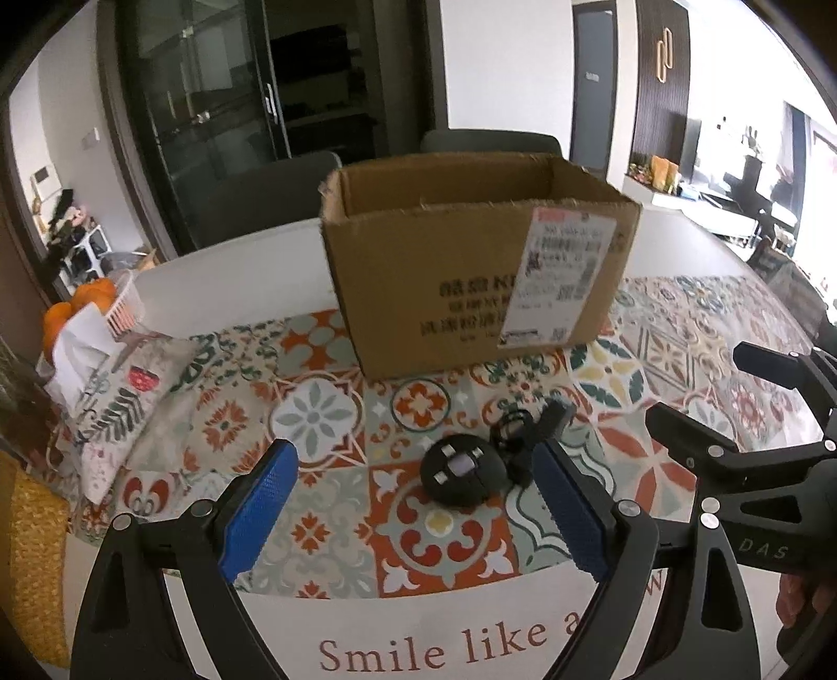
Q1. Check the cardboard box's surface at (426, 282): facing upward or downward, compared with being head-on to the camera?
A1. down

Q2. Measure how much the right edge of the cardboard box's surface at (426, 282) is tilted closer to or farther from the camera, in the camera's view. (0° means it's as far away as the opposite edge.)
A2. farther by 12 degrees

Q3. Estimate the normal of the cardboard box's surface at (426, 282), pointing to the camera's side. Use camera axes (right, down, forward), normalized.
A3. (0.15, 0.70, -0.70)

